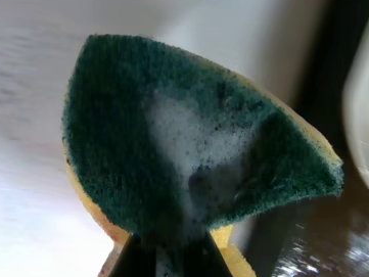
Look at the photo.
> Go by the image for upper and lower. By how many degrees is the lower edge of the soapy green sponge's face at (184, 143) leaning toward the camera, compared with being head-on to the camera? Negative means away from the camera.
2
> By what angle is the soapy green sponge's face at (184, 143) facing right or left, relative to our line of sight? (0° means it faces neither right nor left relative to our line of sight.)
right by 4 deg
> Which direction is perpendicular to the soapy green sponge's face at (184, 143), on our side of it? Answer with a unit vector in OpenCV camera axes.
[0.07, -0.04, -1.00]
